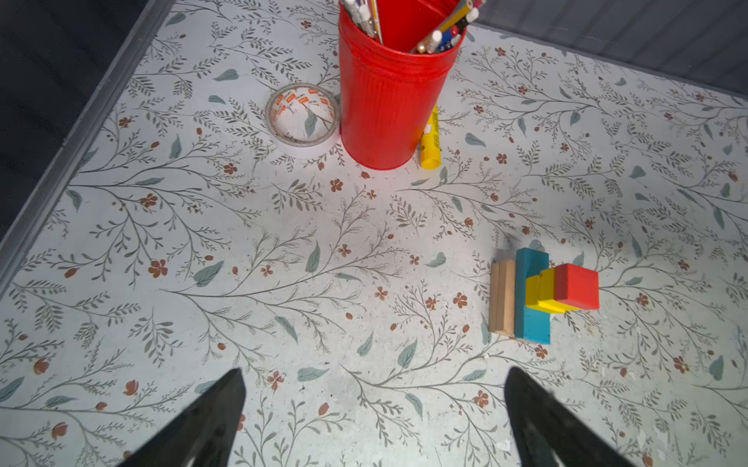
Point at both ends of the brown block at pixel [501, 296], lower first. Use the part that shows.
[500, 334] and [503, 259]

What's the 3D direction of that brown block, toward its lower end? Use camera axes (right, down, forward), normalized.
x=-0.20, y=0.91, z=-0.35

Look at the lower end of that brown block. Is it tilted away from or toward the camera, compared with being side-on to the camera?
toward the camera

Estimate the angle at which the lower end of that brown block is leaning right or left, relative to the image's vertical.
left by 2 deg

